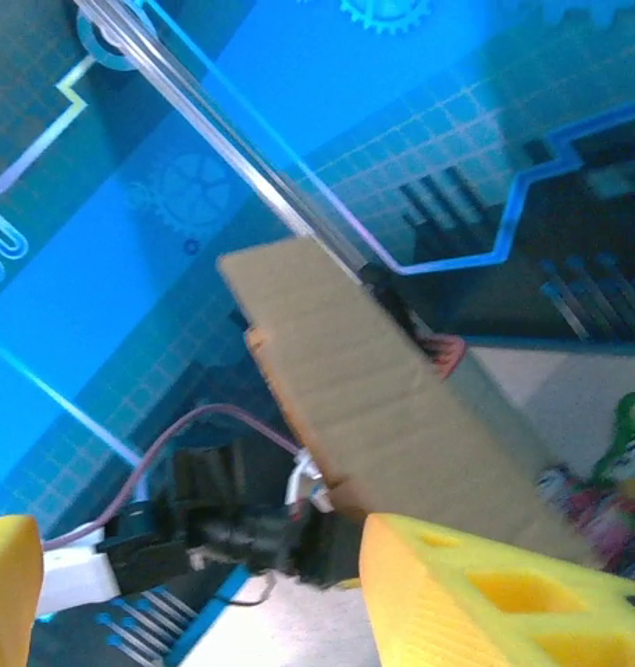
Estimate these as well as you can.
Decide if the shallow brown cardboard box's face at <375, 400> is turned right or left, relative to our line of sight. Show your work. Normal (right, down, forward): (0.19, -0.65, -0.74)
Result: Right.
